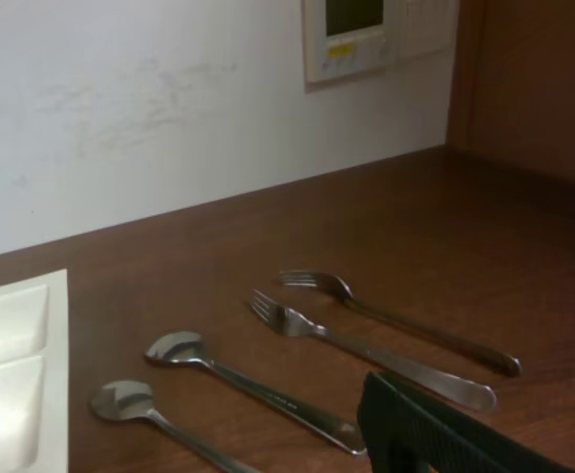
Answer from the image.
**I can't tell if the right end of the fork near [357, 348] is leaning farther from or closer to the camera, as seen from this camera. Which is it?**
closer

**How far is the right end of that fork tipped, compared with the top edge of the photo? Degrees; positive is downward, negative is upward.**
22

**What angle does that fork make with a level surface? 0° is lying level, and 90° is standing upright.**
1 degree

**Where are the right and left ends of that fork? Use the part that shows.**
[497, 403] and [249, 305]

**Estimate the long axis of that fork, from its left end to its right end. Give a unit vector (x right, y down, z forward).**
[0.85, 0.22, -0.47]

